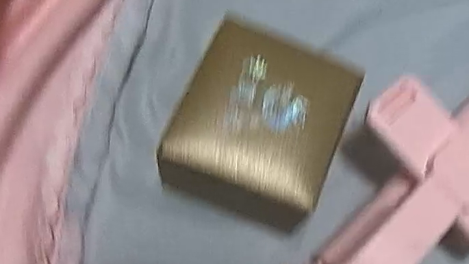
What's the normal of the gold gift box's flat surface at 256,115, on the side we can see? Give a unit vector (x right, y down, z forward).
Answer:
[0.04, -0.35, -0.93]
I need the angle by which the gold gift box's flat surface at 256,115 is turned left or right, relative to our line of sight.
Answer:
5 deg right
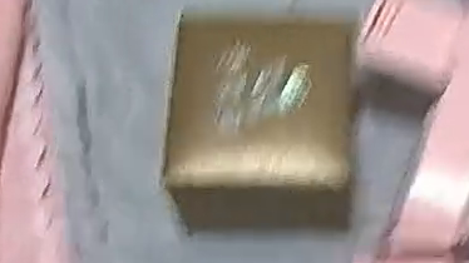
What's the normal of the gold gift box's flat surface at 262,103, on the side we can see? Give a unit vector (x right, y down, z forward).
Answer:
[-0.14, -0.41, -0.90]
